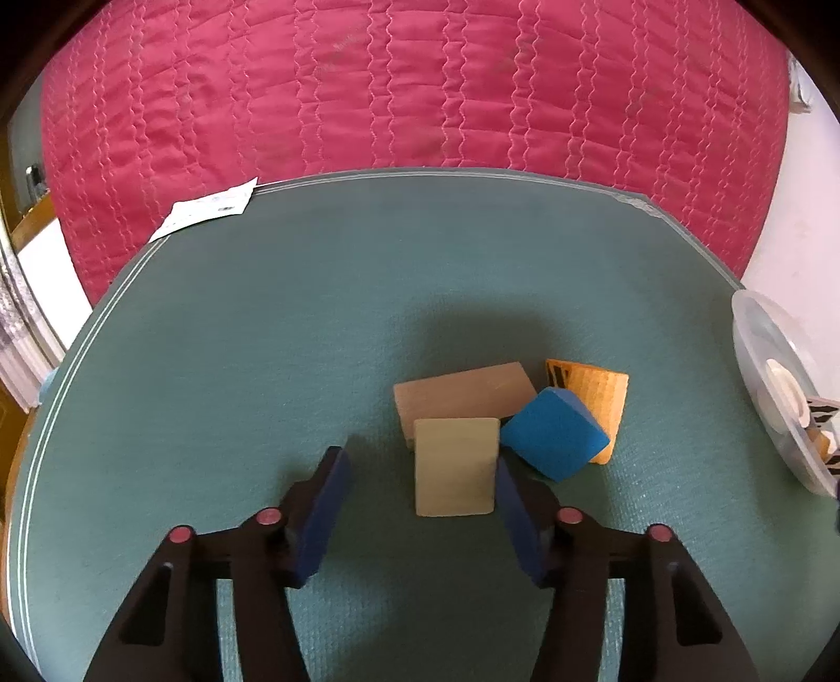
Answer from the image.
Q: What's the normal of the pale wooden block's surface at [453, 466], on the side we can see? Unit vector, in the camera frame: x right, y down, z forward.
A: x=-0.09, y=-0.09, z=-0.99
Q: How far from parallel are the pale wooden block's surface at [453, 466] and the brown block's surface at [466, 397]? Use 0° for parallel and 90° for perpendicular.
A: 39 degrees
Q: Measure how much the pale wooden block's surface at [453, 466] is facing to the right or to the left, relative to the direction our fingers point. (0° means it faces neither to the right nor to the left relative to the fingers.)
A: to the left by 6 degrees
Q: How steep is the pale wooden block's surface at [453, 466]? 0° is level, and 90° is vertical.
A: 39 degrees
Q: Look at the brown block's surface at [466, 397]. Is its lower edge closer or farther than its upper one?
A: closer
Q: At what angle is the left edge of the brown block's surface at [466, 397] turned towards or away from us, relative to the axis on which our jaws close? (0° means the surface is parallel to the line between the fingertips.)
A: 0 degrees
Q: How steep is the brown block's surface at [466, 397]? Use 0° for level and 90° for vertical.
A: 1 degree
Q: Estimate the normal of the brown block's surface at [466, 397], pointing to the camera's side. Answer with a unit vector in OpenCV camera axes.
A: x=0.01, y=-0.69, z=-0.73
